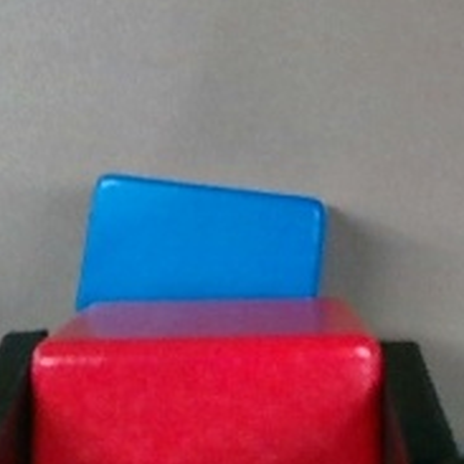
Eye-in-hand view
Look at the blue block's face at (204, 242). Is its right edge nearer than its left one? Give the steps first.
Normal (right, down, forward): x=-0.14, y=-0.11, z=-0.98
Result: Yes
